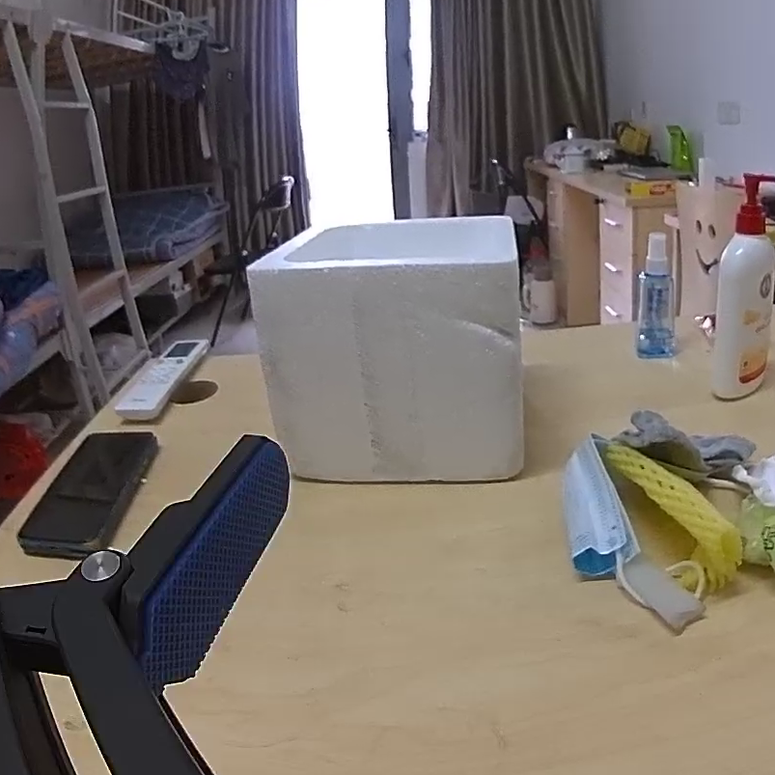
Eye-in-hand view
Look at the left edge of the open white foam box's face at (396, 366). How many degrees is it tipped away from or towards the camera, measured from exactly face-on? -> away by 10 degrees
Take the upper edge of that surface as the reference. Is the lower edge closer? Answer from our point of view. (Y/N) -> N
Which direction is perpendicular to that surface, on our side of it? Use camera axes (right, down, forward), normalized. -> [-0.16, 0.43, -0.89]
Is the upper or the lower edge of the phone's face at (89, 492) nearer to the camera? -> lower
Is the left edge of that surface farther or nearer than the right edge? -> farther
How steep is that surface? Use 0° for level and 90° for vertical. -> 1 degree
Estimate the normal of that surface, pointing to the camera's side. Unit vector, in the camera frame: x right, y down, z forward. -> [-0.11, -0.90, -0.42]
